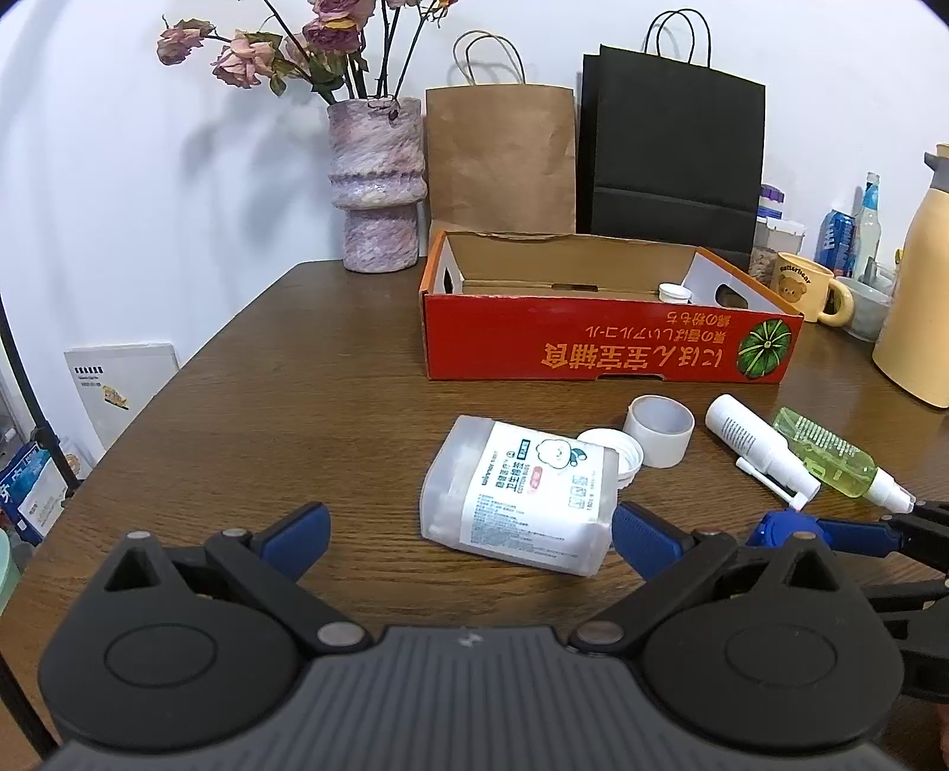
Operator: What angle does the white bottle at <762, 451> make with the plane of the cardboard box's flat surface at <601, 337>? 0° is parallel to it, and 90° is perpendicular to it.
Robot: 67°.
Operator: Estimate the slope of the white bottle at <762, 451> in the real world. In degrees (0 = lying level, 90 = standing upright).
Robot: 9°.
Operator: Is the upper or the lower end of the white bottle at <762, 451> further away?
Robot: Upper.
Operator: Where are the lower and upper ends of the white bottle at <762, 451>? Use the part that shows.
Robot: <808, 502> and <714, 401>
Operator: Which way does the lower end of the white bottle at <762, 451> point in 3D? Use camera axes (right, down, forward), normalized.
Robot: (0.40, 0.61, -0.69)
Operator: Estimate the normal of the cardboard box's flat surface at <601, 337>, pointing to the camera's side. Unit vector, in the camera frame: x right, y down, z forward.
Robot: (0.01, 0.57, -0.82)
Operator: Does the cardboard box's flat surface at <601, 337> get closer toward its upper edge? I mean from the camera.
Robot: Yep.
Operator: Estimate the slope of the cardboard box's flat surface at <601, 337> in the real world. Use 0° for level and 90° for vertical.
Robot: 86°.
